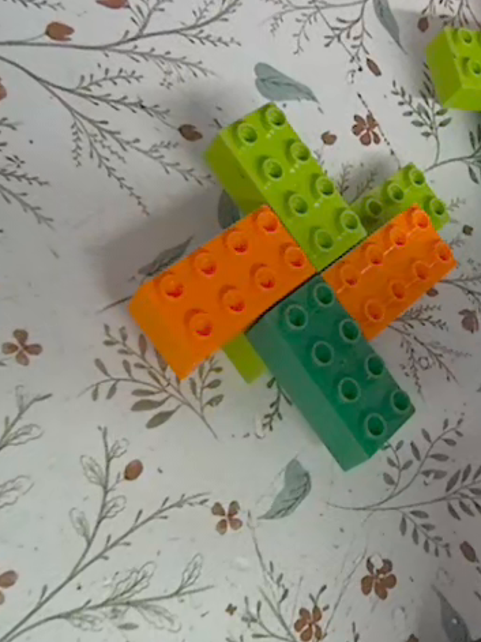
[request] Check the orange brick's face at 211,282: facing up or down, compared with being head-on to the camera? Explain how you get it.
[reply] Normal (right, down, forward): x=0.32, y=-0.31, z=-0.90
Result: up
